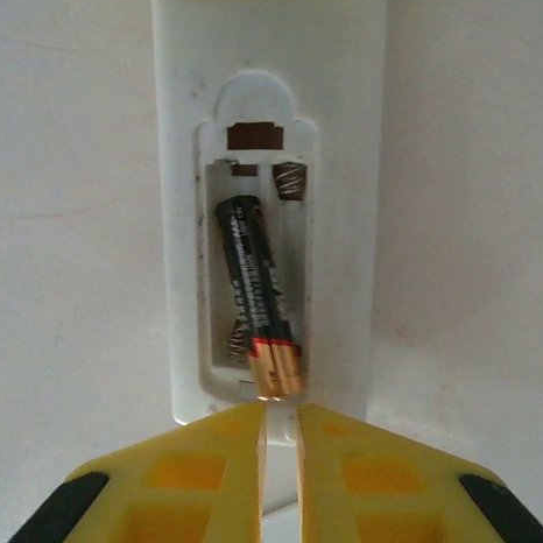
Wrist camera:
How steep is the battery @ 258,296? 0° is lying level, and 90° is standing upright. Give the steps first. Ends: lower 281,398; upper 236,196
Axis, upper to lower (right, down, forward): (0.22, 0.97, 0.06)
Up: (-0.25, 0.25, -0.93)
Result: 8°.
